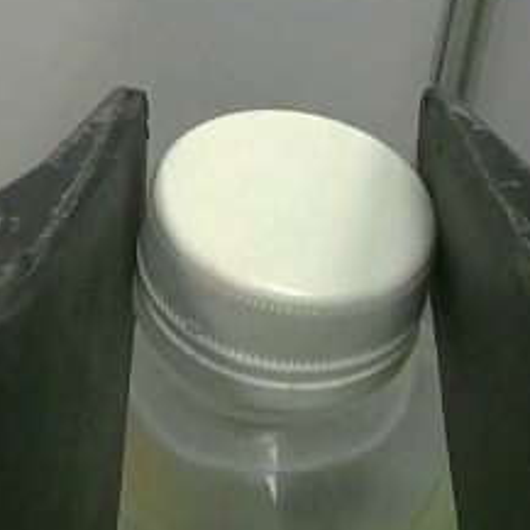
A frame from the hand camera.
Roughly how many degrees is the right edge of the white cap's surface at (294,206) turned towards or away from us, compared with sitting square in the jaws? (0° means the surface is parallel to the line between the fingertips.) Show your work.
Normal (right, down, forward): [0.11, -0.69, -0.72]
Line between the fingertips: [1.00, 0.00, -0.04]
Result: 8° away
